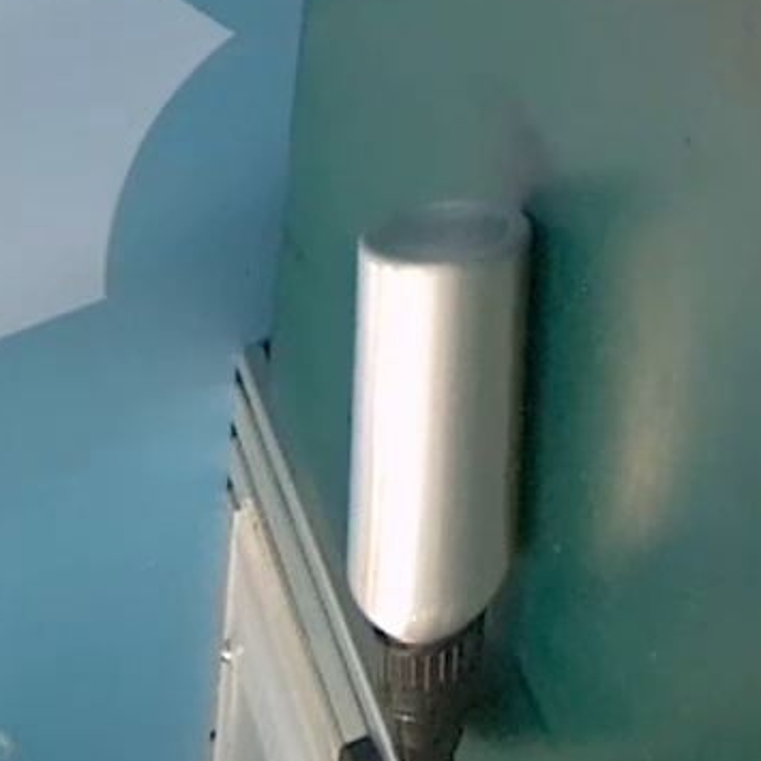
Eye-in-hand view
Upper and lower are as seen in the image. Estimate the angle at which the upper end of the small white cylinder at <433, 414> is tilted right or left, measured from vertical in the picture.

2° right

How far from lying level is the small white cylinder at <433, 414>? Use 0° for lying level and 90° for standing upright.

1°

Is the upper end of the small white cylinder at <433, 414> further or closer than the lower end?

closer

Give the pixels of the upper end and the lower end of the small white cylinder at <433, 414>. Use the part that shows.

<439, 206> and <427, 643>

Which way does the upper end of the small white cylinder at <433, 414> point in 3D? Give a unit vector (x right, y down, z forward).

[-0.05, -0.88, -0.48]

